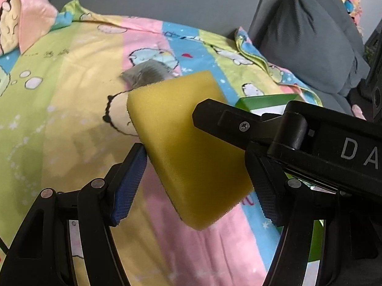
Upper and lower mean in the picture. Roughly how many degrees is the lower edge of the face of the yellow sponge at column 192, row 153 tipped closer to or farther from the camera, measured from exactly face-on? 4° closer.
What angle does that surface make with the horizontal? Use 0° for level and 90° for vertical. 27°.
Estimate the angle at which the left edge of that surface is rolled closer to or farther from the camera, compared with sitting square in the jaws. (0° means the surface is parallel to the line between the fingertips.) 19° closer.
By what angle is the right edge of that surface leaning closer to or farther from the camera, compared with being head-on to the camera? 19° farther.
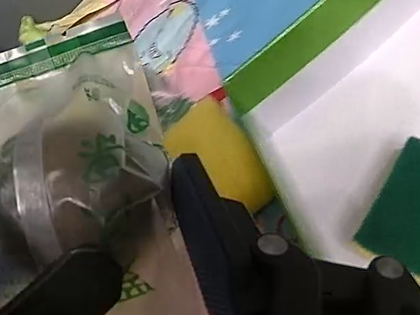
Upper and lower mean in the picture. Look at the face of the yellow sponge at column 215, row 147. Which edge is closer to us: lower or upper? Lower.
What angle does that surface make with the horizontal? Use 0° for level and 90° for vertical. 2°.
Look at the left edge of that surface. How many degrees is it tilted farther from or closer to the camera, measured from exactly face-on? 33° farther.
